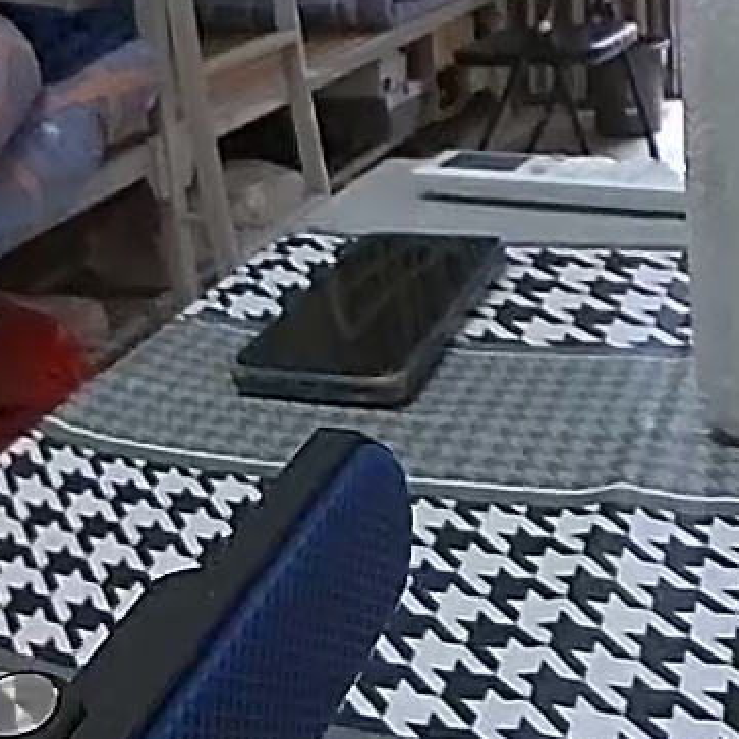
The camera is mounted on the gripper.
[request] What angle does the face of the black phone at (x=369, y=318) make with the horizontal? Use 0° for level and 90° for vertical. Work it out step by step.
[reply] Normal (right, down, forward): x=-0.12, y=-0.91, z=-0.40
Up: x=-0.13, y=-0.90, z=-0.42
Result: 1°
